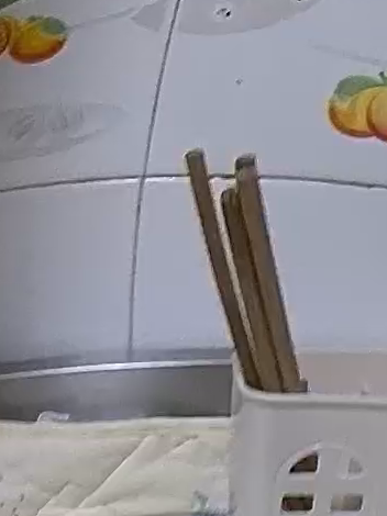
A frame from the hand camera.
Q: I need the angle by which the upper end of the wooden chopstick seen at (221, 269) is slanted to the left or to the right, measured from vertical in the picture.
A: Left by 14°.
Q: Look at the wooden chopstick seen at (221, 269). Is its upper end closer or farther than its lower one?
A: Closer.
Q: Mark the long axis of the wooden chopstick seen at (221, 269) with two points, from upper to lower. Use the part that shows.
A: (193, 148) and (255, 390)
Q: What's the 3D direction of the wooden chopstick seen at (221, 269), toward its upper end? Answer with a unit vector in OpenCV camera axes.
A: x=-0.29, y=-0.92, z=-0.27
